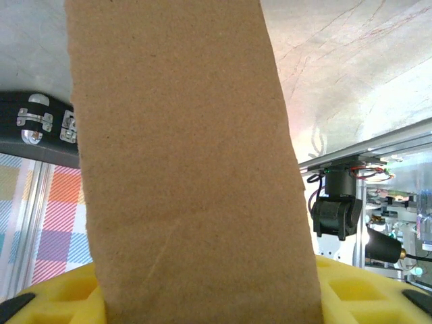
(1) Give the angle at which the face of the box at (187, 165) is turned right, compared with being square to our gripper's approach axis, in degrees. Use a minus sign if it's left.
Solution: 5
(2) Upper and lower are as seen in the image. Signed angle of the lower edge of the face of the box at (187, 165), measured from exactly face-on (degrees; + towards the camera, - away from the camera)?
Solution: 6
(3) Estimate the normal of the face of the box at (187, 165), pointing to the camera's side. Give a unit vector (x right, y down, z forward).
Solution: (0.07, -0.12, -0.99)
